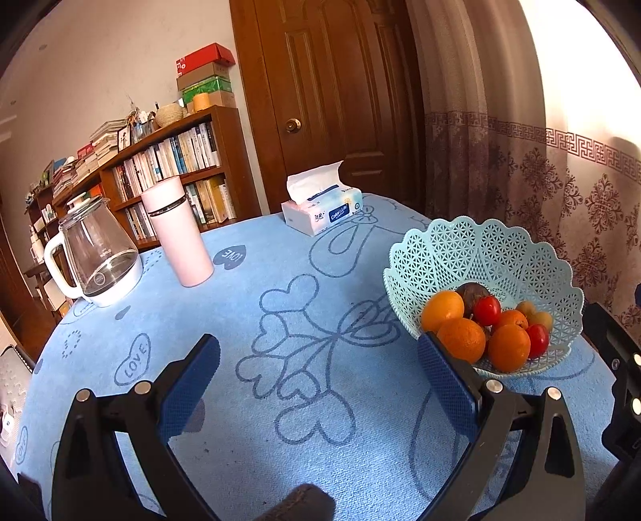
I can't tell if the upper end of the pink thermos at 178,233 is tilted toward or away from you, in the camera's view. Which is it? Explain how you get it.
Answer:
Ends: upper 161,181; lower 200,284
Axis, lower to upper (right, down, forward): (-0.13, -0.84, -0.53)
Result: Toward.
